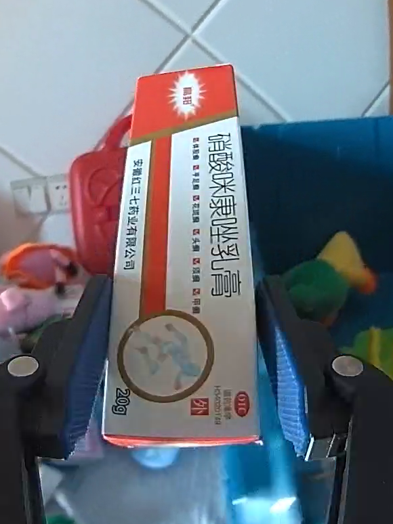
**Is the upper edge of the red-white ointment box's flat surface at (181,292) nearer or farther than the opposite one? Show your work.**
Normal (right, down, forward): x=-0.24, y=-0.36, z=-0.90
Result: Farther.

